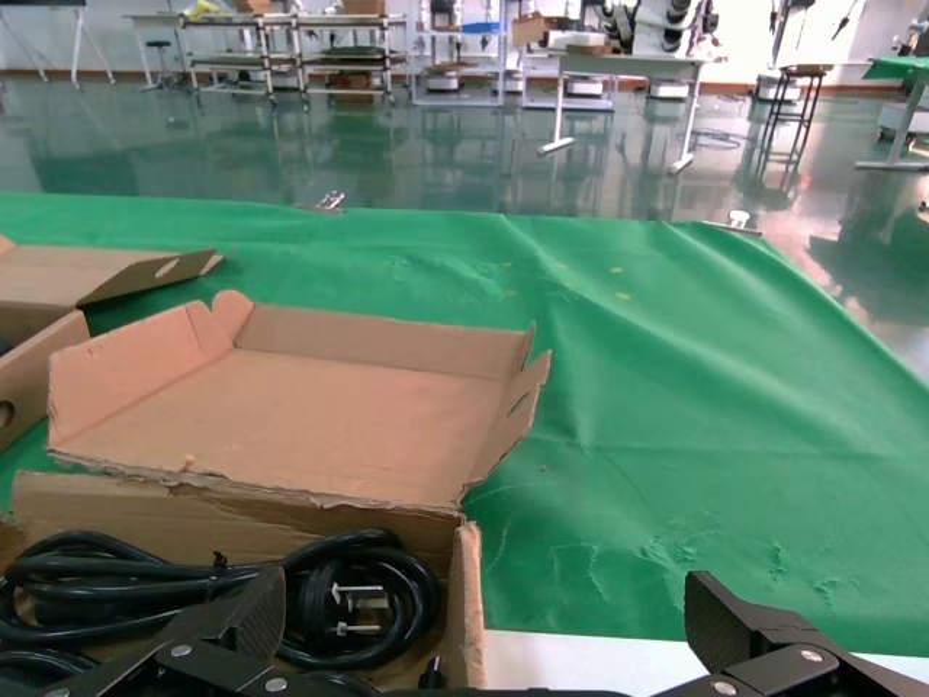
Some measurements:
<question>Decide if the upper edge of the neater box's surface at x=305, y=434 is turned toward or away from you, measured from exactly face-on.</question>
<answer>Away.</answer>
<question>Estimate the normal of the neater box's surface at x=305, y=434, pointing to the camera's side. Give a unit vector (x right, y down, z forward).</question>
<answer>(0.05, -0.93, -0.37)</answer>
